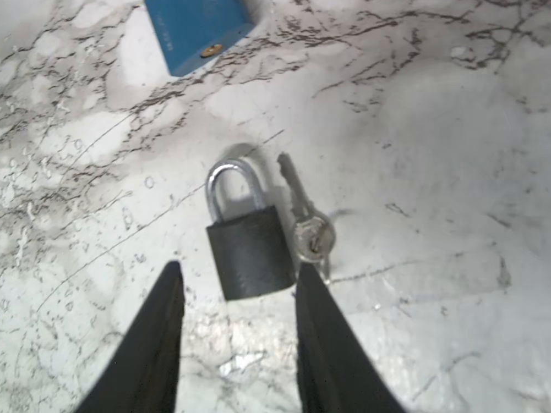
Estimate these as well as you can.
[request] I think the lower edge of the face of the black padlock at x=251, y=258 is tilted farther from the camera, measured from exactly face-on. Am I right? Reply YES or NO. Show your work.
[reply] Normal (right, down, forward): (-0.33, 0.17, -0.93)
Result: YES
